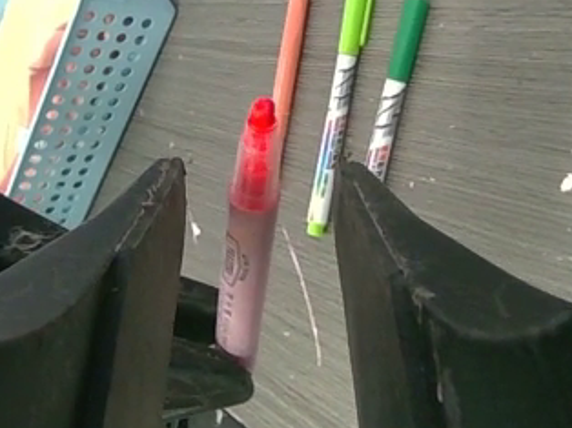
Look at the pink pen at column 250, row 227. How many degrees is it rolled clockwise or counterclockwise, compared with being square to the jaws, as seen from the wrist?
CW by 6 degrees
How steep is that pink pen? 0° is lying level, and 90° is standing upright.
22 degrees
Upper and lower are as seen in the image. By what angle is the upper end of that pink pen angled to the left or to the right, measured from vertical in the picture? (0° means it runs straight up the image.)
right by 7 degrees
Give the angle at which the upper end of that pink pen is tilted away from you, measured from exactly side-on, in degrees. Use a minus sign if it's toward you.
-52
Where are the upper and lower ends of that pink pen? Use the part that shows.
column 267, row 97 and column 233, row 367
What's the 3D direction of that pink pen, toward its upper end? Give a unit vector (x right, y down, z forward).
[0.11, -0.66, -0.74]
